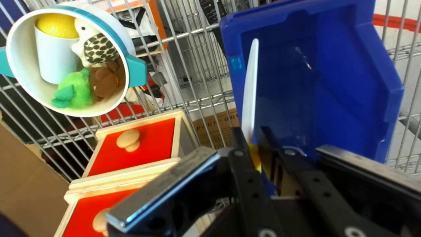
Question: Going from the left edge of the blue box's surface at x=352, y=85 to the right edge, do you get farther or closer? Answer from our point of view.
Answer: closer

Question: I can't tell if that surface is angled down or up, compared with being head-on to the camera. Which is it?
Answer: down

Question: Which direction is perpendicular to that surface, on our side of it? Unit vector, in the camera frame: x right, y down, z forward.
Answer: x=-0.96, y=0.26, z=-0.04

